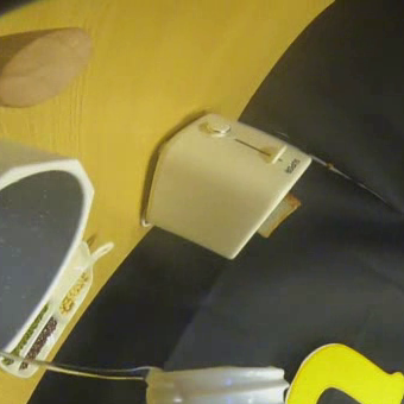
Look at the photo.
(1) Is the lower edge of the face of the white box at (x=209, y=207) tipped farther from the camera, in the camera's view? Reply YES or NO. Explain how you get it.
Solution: Normal (right, down, forward): x=-0.46, y=0.66, z=-0.59
Result: YES
